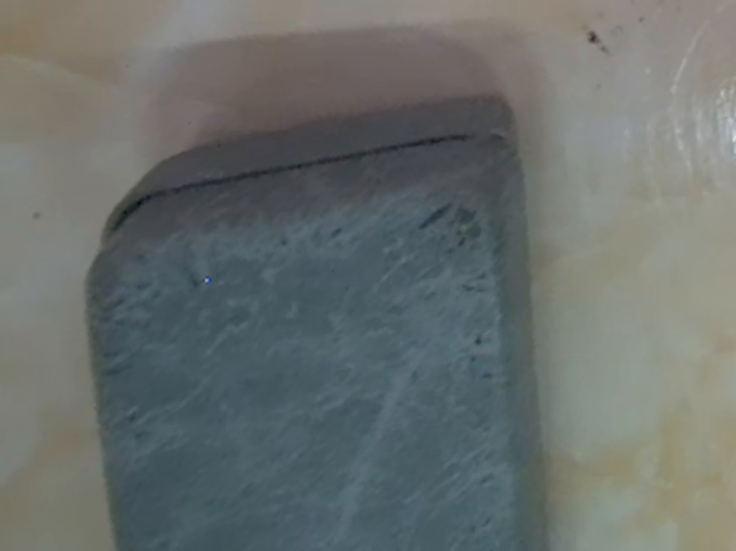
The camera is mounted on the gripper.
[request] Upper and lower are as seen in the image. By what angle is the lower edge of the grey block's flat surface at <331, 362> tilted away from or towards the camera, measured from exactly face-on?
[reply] away by 38 degrees
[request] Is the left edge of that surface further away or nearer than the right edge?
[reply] further away
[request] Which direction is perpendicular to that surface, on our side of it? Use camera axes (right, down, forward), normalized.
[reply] x=-0.21, y=0.56, z=-0.80
